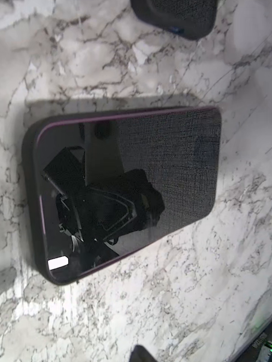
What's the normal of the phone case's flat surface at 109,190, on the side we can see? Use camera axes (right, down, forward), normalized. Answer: x=0.78, y=0.08, z=-0.62
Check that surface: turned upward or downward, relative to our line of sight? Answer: Downward.
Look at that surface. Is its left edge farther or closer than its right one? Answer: Closer.
